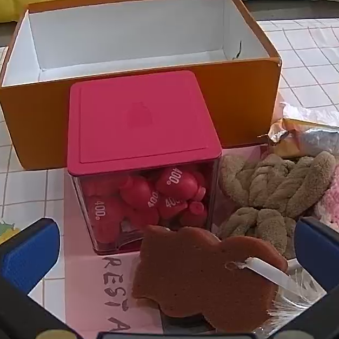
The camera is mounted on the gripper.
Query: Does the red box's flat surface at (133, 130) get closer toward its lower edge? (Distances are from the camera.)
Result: Yes.
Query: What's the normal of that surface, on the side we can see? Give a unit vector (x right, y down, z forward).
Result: x=-0.01, y=-0.66, z=-0.75
